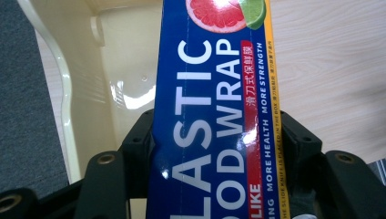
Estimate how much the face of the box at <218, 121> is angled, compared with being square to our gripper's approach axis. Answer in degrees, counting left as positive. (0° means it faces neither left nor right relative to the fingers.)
2

